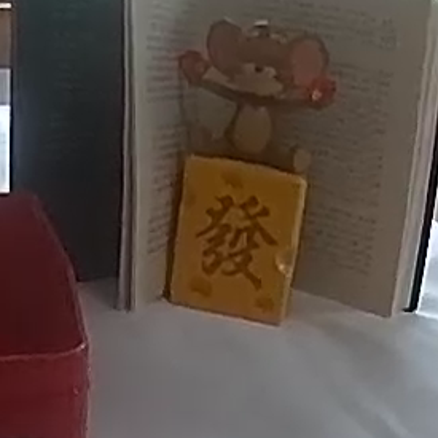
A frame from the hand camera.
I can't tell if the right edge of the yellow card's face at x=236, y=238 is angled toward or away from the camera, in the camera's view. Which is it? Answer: Toward.
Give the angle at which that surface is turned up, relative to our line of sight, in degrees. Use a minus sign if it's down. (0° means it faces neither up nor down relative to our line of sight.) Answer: -7
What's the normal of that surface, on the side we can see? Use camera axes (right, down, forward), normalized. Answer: (-0.15, 0.10, -0.98)
